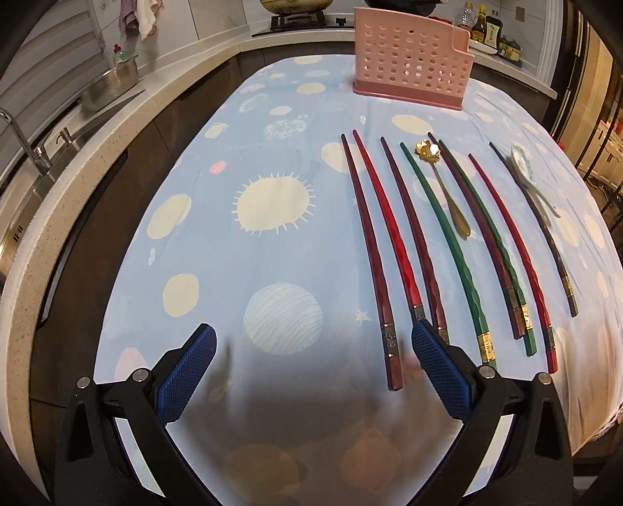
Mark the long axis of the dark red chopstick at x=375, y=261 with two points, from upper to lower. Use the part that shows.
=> x=342, y=134 and x=396, y=390
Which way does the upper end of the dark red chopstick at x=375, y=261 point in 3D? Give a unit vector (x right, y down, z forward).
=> [-0.06, -0.86, 0.51]
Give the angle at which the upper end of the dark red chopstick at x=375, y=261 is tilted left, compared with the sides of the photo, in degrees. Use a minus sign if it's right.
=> 12
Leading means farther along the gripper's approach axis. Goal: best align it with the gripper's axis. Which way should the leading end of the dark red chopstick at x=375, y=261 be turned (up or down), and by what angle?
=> turn it down by 44 degrees
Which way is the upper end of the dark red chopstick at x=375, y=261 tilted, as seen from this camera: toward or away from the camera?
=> away from the camera
